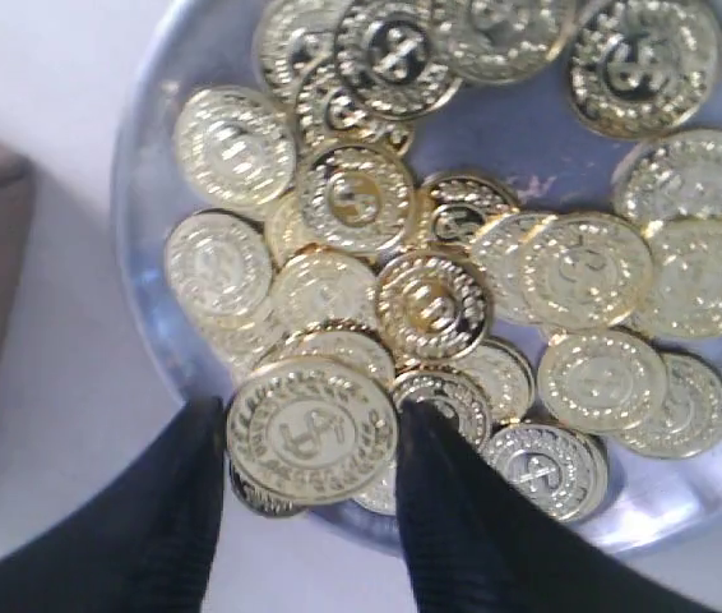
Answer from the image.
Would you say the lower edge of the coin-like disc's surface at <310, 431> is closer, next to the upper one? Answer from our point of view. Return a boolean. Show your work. Normal (right, down, forward): x=0.10, y=0.36, z=-0.93
Result: false
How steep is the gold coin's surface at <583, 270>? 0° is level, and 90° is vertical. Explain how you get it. Normal (right, down, forward): x=-0.19, y=0.40, z=-0.90
Up: x=-0.19, y=0.44, z=-0.88
Result: 2°
